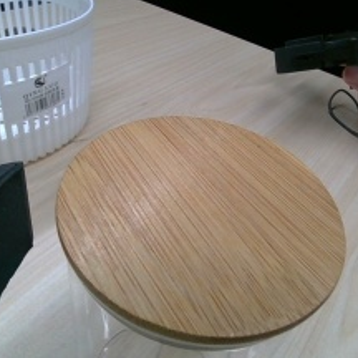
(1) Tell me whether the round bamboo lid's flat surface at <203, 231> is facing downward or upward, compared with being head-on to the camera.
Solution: Up.
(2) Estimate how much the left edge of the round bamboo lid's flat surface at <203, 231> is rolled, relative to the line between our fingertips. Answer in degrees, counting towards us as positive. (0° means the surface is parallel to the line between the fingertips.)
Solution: 6
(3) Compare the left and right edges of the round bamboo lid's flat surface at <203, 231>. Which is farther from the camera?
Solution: Right.
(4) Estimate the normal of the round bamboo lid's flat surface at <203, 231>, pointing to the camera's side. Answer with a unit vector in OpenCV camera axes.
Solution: (0.12, -0.73, -0.68)
